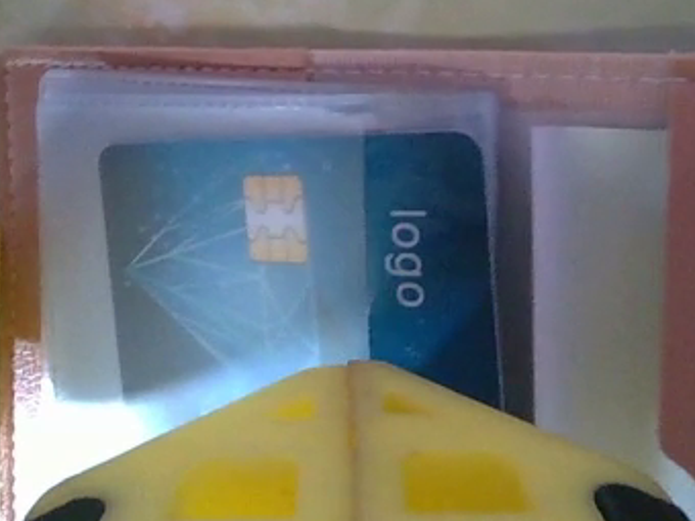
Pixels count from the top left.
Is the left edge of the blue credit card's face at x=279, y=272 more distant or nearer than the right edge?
More distant.
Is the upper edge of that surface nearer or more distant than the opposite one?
Nearer.
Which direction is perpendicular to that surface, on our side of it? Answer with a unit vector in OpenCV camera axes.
(-0.41, 0.22, -0.88)
